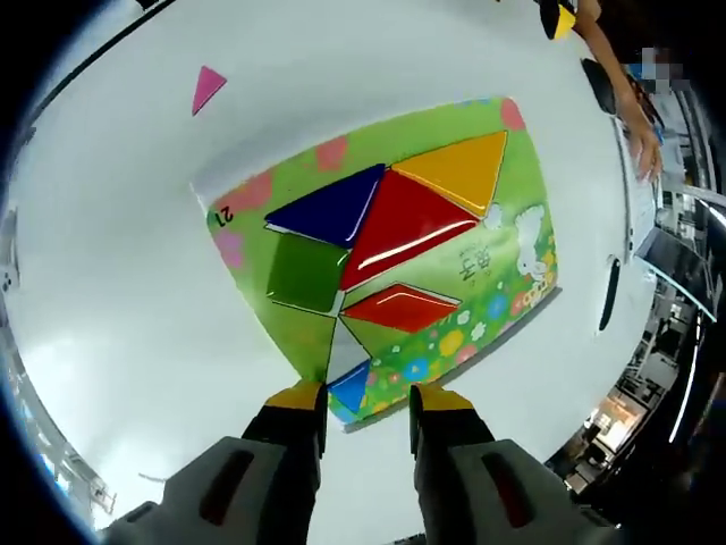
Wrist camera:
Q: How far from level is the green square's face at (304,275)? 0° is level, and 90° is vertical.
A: 1 degree
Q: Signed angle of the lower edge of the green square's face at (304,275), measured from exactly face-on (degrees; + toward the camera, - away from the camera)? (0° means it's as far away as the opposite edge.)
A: -14
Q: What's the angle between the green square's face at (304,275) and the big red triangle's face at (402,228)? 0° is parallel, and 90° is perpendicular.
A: 1 degree
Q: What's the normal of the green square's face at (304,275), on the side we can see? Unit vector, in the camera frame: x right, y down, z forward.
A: [0.21, 0.24, -0.95]
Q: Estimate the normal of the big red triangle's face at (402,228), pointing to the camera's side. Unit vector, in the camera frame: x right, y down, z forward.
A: [0.22, 0.24, -0.95]
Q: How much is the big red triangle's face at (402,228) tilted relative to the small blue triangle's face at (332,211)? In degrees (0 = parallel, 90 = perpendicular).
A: 0 degrees
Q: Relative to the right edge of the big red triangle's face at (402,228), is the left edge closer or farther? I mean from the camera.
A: closer
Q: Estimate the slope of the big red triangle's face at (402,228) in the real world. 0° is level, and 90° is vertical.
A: 1 degree
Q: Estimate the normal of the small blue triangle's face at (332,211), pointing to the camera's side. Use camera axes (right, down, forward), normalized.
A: [0.22, 0.23, -0.95]
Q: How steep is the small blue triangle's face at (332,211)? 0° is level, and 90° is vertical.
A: 1 degree
